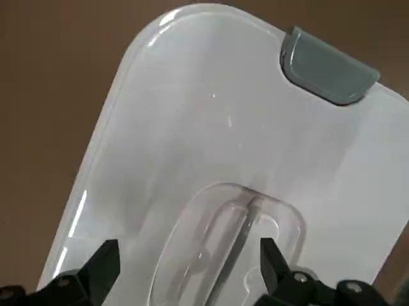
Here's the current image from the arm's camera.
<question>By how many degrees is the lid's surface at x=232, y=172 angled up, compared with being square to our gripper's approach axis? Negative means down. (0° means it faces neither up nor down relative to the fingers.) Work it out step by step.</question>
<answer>Normal (right, down, forward): [0.10, 0.19, -0.98]
Fingers: [0.01, -0.11, 0.99]
Result: -5</answer>
